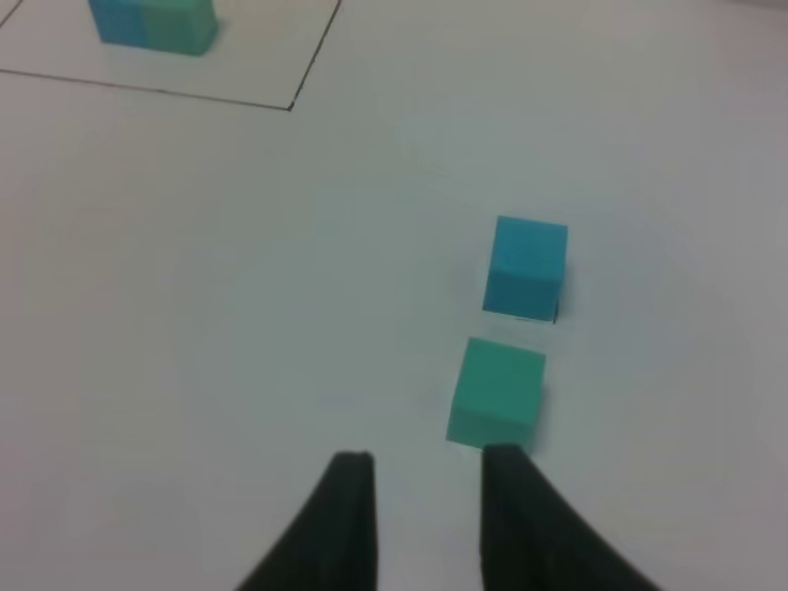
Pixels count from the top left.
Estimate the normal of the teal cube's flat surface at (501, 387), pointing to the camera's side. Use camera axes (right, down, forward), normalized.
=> [-0.02, -0.58, -0.81]
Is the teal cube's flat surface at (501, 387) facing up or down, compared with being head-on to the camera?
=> Up
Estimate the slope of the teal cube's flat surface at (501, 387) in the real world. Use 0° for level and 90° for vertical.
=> 4°
